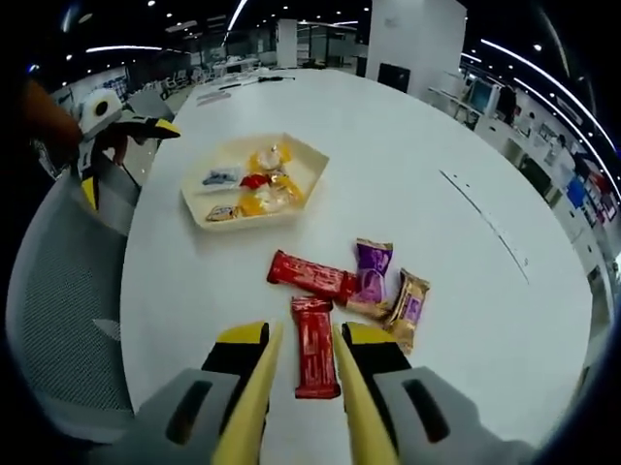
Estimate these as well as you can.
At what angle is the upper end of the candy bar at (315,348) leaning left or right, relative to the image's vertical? left by 7°
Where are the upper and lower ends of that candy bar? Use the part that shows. (309,296) and (322,399)
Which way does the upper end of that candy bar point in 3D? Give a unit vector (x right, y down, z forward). [-0.12, -0.78, 0.61]
